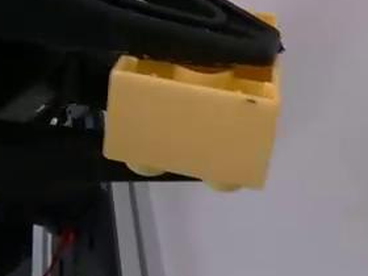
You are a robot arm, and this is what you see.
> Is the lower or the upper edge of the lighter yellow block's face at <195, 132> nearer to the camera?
upper
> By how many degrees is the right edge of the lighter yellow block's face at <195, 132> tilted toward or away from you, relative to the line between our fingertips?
6° toward
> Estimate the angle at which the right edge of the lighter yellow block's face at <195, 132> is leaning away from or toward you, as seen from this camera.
7° toward
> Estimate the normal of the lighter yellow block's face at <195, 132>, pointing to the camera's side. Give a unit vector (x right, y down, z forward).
[-0.13, 0.53, -0.84]
